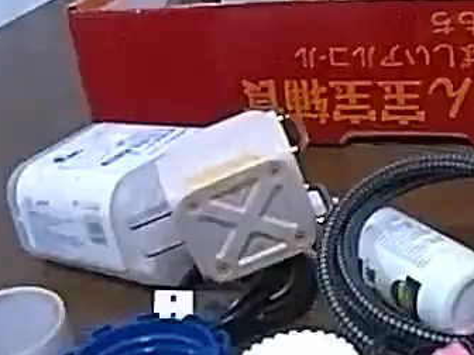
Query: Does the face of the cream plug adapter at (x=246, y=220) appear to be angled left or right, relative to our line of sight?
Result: Right
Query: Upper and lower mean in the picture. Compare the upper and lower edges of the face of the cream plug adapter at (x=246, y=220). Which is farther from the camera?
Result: The lower edge
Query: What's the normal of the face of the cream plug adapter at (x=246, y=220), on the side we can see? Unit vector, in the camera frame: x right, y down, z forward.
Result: x=0.18, y=0.49, z=-0.85
